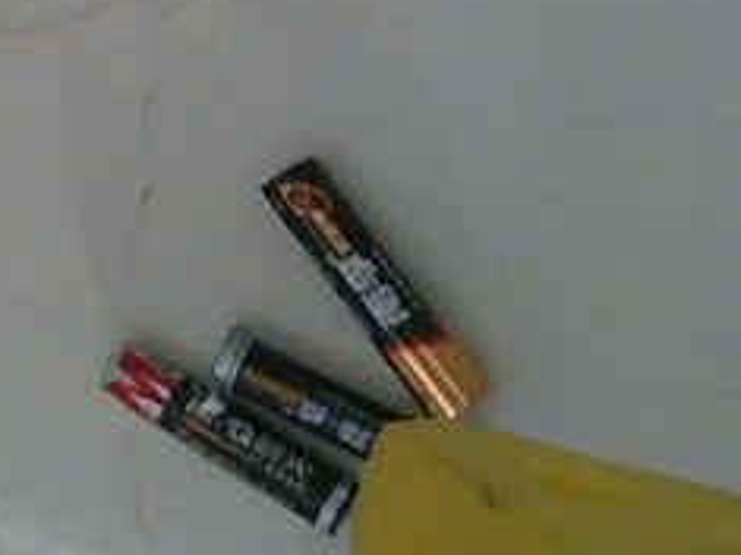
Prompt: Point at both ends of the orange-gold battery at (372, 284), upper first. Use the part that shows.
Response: (286, 169) and (466, 410)

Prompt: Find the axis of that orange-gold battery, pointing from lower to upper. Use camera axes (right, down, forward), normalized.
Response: (-0.55, -0.83, -0.04)

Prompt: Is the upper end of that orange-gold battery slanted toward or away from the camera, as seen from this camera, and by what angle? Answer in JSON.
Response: {"direction": "toward", "degrees": 2}

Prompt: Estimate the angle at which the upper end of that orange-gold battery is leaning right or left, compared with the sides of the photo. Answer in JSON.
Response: {"direction": "left", "degrees": 37}

